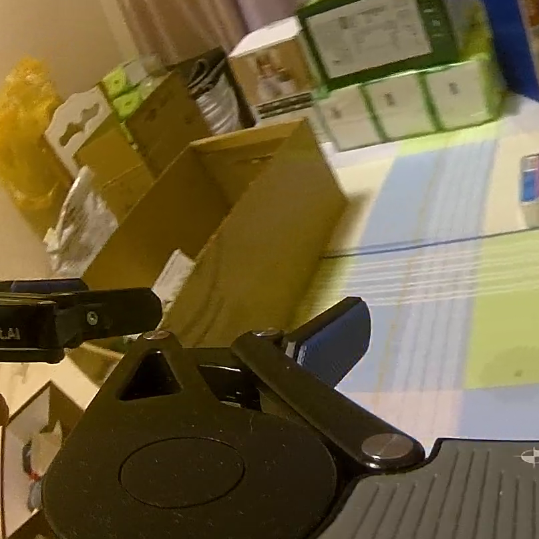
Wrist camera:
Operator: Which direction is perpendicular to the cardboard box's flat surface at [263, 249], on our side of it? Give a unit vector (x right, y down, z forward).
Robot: [0.75, -0.01, -0.66]
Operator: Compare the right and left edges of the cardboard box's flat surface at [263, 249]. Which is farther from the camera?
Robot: Right
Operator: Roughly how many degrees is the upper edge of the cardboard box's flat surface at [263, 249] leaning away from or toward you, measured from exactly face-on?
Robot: 2° away
